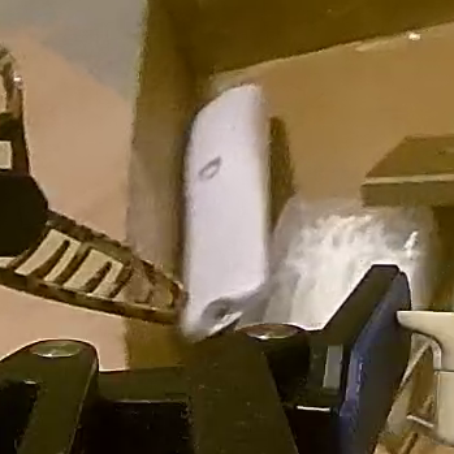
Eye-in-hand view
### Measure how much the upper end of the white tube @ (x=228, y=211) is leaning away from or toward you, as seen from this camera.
54° away

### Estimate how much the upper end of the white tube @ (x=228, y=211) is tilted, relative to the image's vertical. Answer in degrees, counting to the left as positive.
-1

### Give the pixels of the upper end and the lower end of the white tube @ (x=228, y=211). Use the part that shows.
(x=232, y=81) and (x=228, y=341)

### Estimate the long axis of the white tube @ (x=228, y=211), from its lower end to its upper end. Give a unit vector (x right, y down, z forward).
x=0.02, y=-0.62, z=0.79

